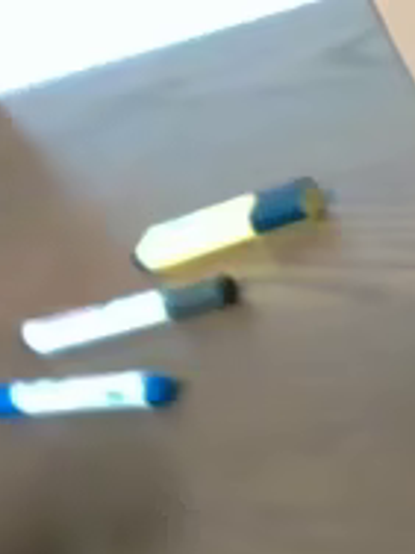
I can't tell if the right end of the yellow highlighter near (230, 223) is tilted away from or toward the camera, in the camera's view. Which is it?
toward
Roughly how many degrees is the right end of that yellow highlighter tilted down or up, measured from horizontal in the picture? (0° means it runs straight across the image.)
up by 19°
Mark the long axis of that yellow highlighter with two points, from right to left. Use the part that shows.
(323, 191) and (133, 257)
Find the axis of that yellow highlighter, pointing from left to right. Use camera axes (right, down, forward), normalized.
(0.72, -0.26, -0.64)
